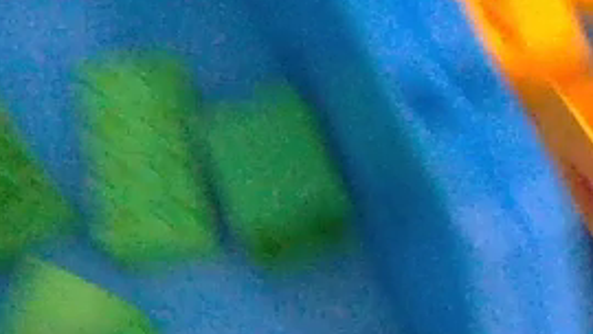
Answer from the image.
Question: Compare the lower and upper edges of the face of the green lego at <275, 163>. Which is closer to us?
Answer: The lower edge

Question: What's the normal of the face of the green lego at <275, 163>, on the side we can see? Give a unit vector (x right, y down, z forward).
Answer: (-0.16, -0.44, -0.88)

